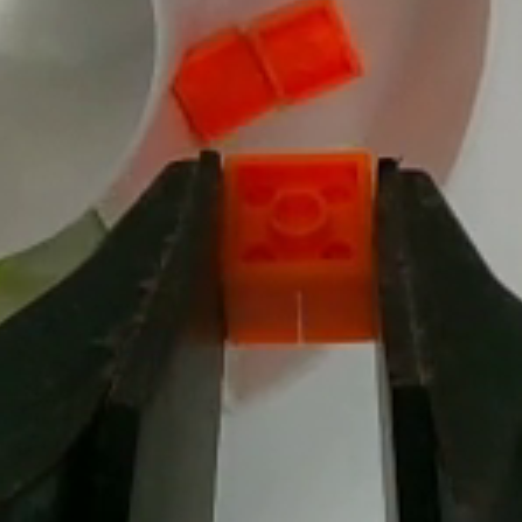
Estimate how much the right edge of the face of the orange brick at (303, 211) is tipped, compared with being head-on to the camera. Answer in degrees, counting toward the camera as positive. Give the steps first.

Normal (right, down, forward): x=-0.14, y=-0.36, z=-0.92
Result: 7

